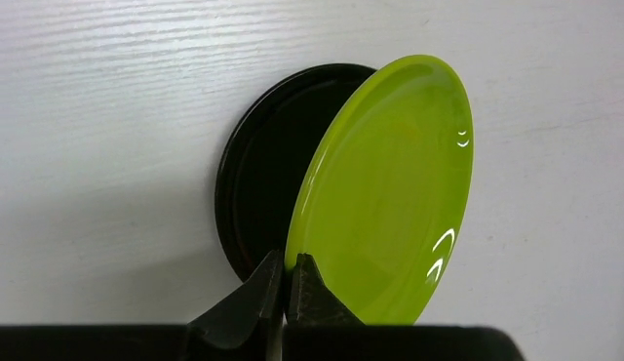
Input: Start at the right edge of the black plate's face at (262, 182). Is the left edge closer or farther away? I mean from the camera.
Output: Closer.
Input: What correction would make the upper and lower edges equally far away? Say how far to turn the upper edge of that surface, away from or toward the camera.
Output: Turn it away from the camera by 10 degrees.
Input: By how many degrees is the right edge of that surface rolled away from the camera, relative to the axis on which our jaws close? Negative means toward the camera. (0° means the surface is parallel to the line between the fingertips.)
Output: 30
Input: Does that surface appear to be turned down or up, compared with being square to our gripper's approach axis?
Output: Up.
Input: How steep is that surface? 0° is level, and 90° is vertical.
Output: 8 degrees.
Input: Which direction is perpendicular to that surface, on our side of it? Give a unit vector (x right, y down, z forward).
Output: [0.50, 0.16, -0.85]
